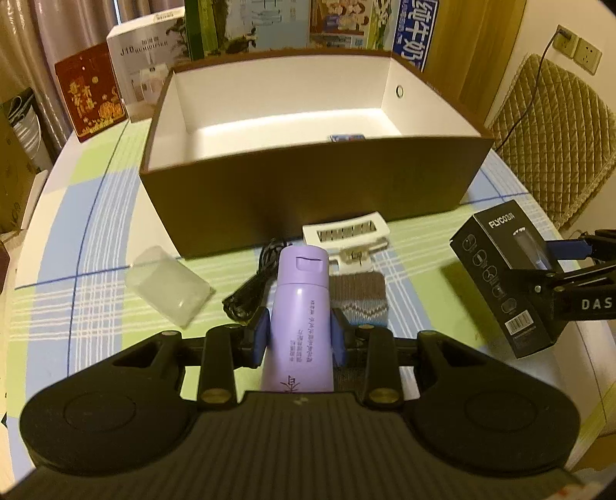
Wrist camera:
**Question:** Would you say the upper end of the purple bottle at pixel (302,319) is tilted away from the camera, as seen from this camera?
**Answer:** yep

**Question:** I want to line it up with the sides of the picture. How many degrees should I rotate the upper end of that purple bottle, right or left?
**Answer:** turn it left by 2 deg

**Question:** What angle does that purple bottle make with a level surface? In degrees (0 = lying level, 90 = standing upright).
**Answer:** 2 deg

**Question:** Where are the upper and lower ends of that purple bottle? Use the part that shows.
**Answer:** (304,244) and (299,393)

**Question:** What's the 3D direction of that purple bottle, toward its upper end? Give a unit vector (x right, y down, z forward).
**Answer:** (0.02, -0.86, 0.51)

